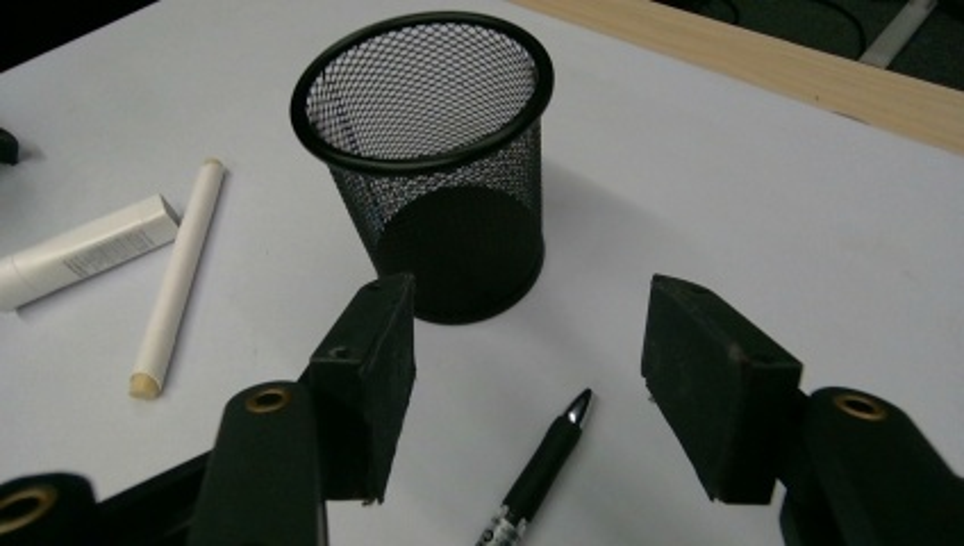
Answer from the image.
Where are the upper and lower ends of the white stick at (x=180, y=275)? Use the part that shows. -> (x=215, y=159) and (x=142, y=398)
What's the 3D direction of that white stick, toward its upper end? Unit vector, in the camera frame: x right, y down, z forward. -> x=-0.10, y=-0.81, z=0.58
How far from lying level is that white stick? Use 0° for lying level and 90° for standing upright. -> 0°
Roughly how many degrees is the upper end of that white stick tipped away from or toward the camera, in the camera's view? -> away from the camera by 35°
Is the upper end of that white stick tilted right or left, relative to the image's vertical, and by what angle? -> right by 17°
